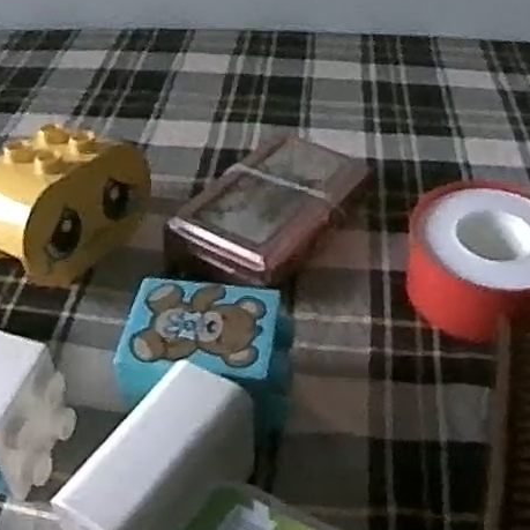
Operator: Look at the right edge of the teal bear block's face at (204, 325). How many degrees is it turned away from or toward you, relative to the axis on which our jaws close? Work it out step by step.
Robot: Normal (right, down, forward): x=-0.01, y=-0.75, z=-0.66
Line between the fingertips: x=1.00, y=0.00, z=0.02
Result: 1° toward
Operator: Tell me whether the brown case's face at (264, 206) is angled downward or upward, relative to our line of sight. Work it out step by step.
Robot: Normal (right, down, forward): x=0.04, y=-0.73, z=-0.68
Result: Up
